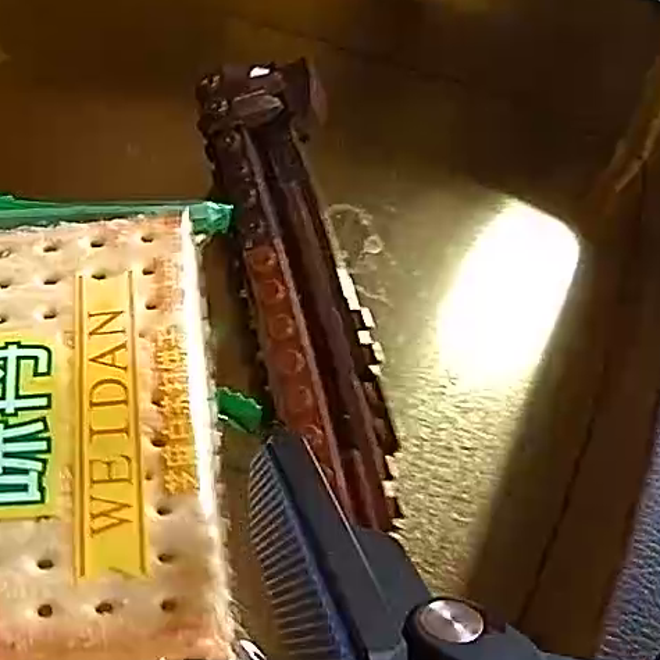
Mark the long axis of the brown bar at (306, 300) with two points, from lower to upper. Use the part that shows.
(371, 537) and (230, 66)
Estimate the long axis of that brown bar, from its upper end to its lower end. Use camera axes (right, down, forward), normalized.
x=0.28, y=0.89, z=-0.37
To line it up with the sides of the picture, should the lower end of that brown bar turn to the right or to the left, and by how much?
Turn it left by 17 degrees.
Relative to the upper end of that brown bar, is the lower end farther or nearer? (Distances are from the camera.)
Nearer.
